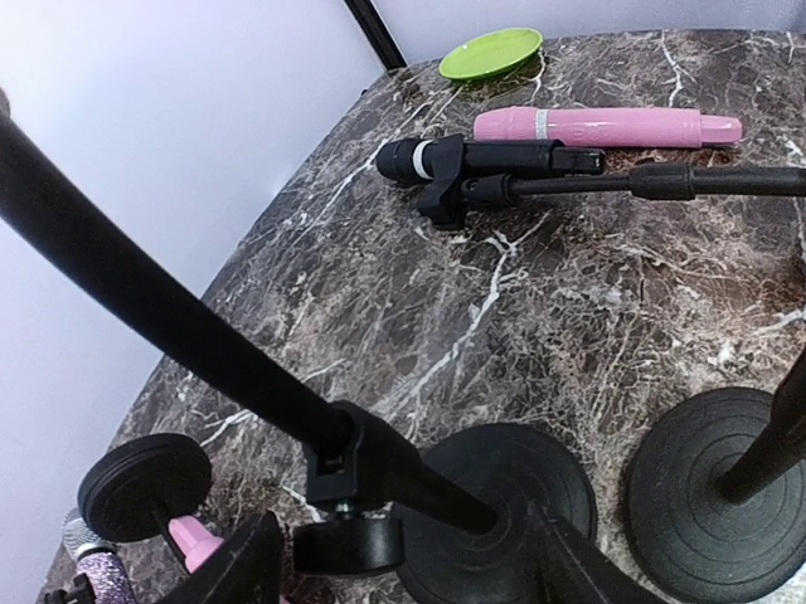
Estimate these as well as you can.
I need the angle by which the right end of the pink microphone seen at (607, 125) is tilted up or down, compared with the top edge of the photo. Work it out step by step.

Ends: right (741, 135); left (473, 127)
Result: down by 2°

